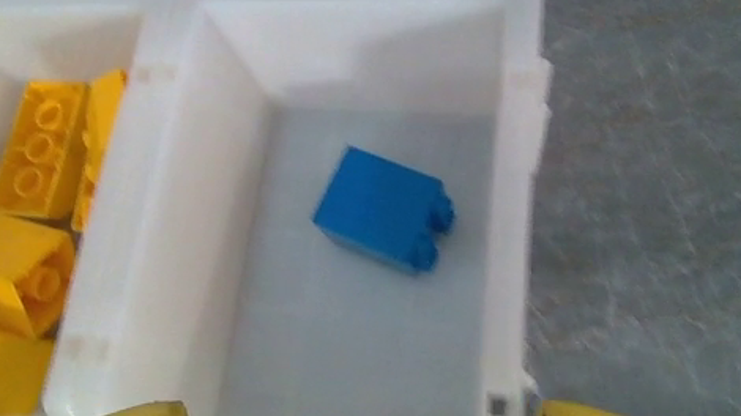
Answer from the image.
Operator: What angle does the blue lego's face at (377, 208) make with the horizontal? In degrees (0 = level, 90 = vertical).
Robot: 2 degrees
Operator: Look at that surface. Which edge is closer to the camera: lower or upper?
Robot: the lower edge
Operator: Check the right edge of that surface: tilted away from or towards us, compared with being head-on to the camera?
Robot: towards us
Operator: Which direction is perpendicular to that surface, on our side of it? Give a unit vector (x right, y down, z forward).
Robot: (-0.19, -0.29, -0.94)
